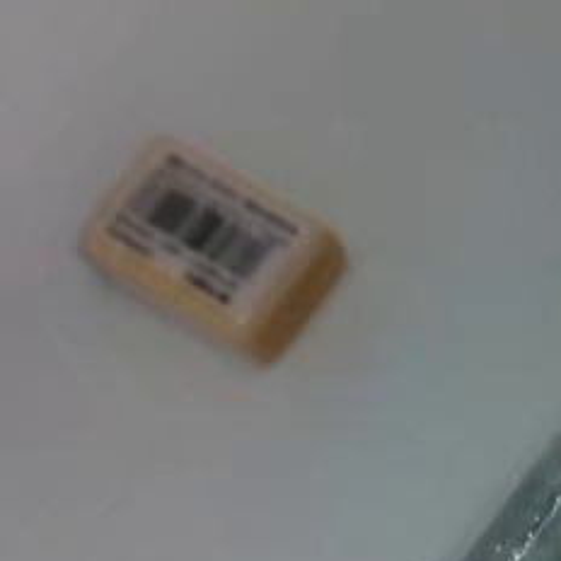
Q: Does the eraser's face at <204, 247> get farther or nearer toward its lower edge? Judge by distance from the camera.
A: Nearer.
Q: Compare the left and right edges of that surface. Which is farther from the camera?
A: The left edge.
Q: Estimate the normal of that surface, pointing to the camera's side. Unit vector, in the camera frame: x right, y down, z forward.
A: (-0.18, -0.43, -0.88)
